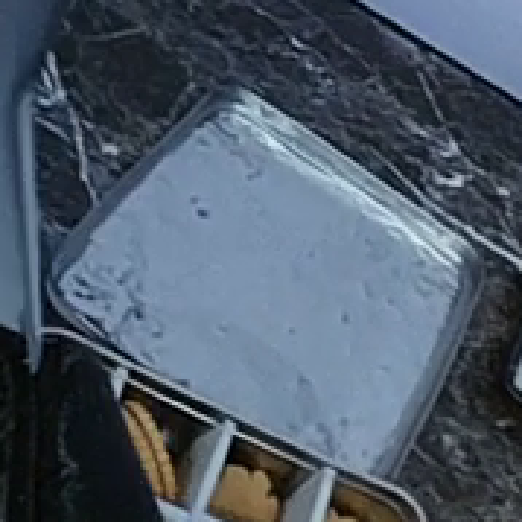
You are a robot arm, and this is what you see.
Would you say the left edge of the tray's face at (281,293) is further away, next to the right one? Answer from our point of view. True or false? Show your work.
Normal (right, down, forward): x=0.42, y=-0.52, z=-0.74
Result: False.
